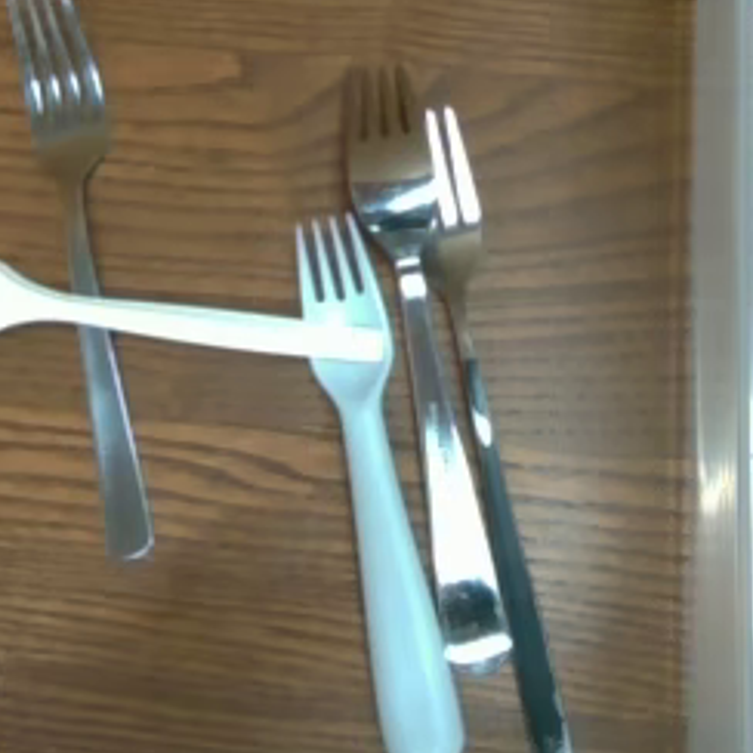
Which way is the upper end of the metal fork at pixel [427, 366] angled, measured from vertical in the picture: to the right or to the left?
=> Left
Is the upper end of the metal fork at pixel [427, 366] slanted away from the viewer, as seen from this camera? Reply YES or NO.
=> YES
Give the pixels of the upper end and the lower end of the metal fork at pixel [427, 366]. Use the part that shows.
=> [373, 66] and [482, 672]
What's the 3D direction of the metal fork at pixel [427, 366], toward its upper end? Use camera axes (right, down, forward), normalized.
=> [-0.17, -0.98, 0.14]
